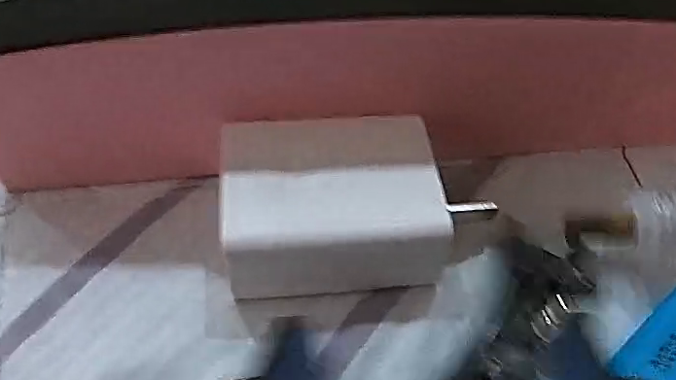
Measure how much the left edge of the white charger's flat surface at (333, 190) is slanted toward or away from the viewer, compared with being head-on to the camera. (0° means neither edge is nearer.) 2° toward the viewer
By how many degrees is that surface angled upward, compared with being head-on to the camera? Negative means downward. 41
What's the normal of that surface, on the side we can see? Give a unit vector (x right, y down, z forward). [0.03, -0.66, -0.75]
